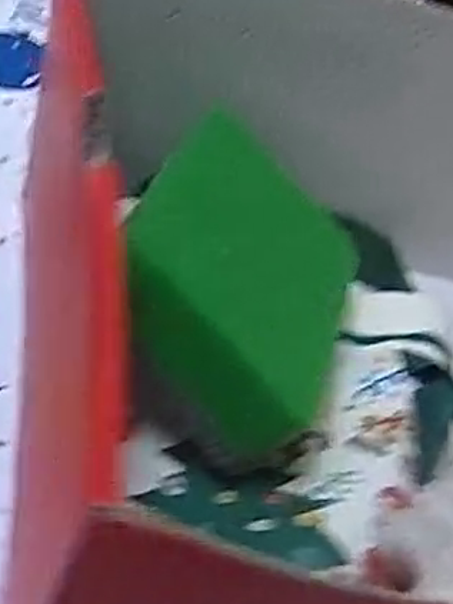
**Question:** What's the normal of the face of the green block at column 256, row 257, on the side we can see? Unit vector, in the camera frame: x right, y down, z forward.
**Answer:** x=0.67, y=-0.57, z=-0.48

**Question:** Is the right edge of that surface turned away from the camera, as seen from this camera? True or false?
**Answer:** true

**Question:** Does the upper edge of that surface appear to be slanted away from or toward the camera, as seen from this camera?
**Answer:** away from the camera

